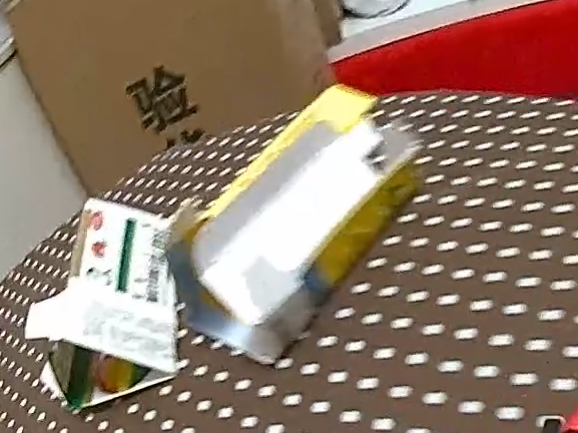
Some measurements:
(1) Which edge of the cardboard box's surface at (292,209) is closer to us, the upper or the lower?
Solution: lower
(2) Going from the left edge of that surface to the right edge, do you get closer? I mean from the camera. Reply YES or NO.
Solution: NO
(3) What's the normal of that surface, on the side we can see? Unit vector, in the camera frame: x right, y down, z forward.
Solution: [0.33, -0.31, -0.89]
